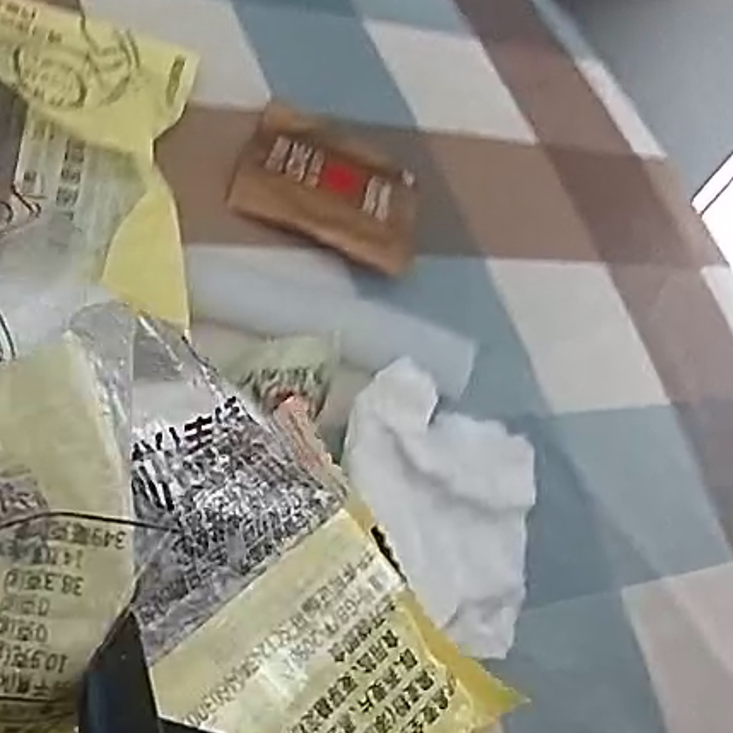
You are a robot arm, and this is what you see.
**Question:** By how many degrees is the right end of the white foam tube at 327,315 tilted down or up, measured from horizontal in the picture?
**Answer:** down by 16 degrees

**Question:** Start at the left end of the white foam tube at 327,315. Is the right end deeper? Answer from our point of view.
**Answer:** yes

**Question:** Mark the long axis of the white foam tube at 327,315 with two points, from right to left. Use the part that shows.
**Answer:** 475,359 and 179,272

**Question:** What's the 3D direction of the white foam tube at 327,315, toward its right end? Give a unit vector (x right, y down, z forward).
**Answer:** x=0.91, y=0.26, z=0.33

